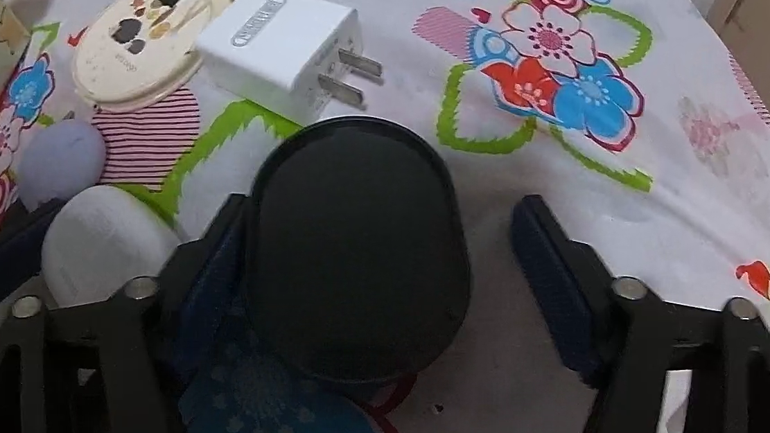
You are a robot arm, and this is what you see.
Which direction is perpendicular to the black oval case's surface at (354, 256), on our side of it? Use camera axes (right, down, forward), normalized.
(-0.02, -0.39, -0.92)

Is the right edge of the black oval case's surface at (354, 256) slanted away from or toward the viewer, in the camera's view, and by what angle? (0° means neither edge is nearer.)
Toward the viewer by 5°.

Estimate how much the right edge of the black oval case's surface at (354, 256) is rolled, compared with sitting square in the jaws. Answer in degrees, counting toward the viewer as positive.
1

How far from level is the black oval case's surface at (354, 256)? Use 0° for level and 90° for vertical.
3°.

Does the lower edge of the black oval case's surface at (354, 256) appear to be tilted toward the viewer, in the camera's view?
Yep.

